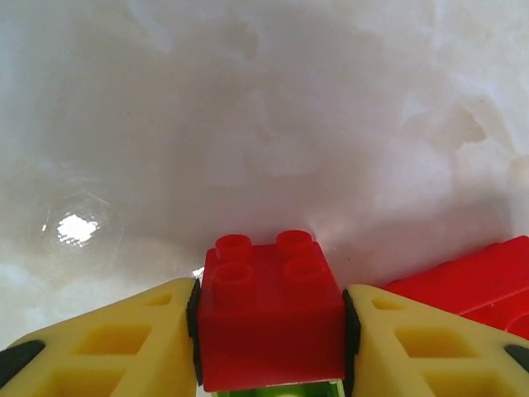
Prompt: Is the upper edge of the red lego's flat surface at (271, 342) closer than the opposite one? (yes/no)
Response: Yes

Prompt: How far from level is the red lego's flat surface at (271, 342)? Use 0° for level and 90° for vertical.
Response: 3 degrees

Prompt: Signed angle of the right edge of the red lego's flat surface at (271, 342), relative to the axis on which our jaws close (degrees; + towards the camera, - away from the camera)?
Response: -4

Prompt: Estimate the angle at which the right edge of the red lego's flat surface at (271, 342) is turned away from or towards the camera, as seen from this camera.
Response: Away from the camera by 5 degrees

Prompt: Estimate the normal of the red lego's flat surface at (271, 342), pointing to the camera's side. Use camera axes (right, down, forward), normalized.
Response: [0.05, 0.29, -0.96]

